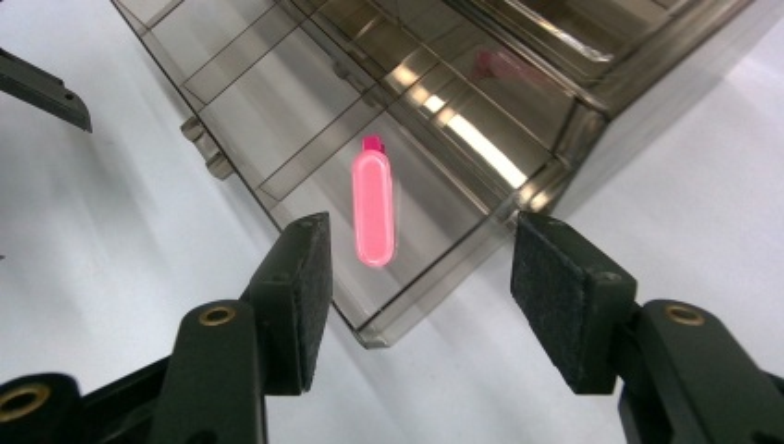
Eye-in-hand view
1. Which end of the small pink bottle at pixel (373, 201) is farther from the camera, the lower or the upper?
the upper end
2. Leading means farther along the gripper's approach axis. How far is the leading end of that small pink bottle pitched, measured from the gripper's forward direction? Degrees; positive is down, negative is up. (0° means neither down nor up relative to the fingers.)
-66
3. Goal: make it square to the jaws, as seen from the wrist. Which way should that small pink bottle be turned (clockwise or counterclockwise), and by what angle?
turn it clockwise by 3°
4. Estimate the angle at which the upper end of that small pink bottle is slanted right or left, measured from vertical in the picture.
left by 2°
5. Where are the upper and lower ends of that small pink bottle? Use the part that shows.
(371, 135) and (375, 265)
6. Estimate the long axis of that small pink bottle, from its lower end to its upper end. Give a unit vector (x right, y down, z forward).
(-0.04, -0.99, 0.10)
